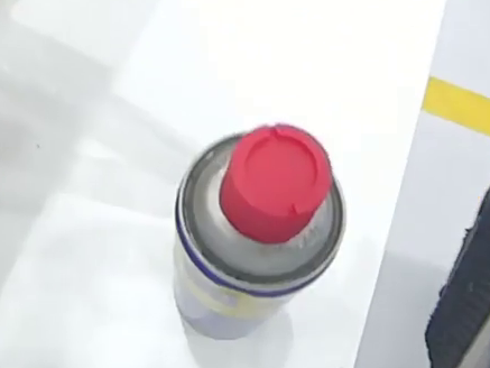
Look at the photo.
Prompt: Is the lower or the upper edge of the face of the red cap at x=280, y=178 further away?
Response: Upper

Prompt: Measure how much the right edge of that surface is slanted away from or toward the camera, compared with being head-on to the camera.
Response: Away by 4°

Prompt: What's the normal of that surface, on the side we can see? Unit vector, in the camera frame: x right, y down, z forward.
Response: (0.00, -0.18, -0.98)

